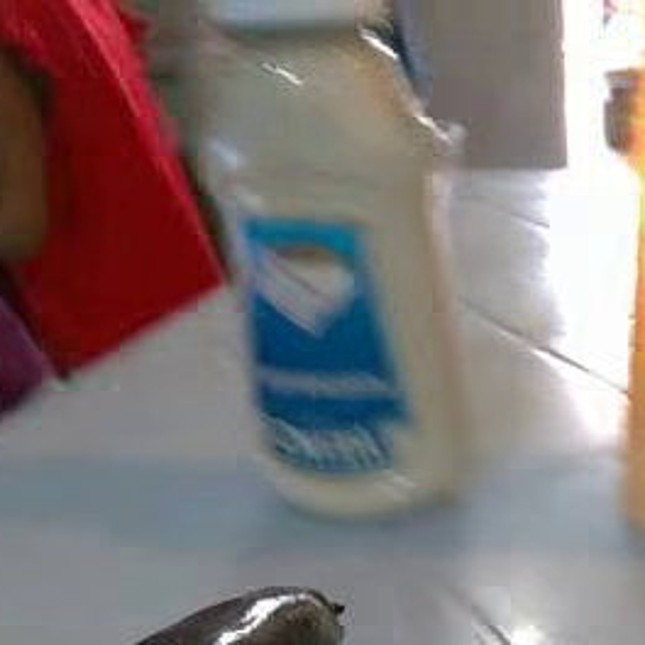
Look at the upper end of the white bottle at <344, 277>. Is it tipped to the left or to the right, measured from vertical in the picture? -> Left.
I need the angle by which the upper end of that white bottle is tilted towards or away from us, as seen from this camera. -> 14 degrees towards.
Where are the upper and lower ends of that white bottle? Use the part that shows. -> <289, 3> and <391, 512>
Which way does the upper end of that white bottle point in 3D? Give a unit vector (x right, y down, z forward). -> [-0.18, -0.95, -0.27]
